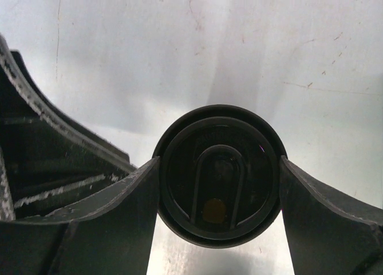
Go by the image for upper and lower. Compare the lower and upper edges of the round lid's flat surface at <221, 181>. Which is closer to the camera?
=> Upper
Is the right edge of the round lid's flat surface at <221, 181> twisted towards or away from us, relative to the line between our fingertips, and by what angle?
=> Towards by 3°
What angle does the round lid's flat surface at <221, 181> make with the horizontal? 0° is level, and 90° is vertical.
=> 10°
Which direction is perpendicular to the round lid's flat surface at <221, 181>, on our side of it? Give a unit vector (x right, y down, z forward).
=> [-0.18, 0.14, -0.97]
